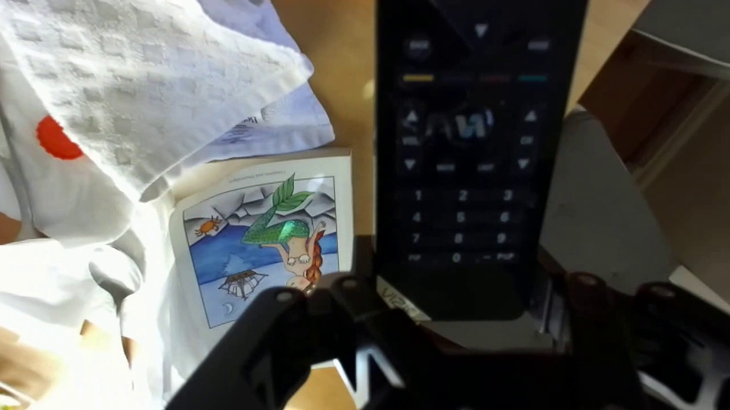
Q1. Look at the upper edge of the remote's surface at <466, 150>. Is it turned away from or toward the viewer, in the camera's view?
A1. toward

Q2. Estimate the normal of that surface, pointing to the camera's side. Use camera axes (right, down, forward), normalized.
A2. x=-0.01, y=0.42, z=-0.91

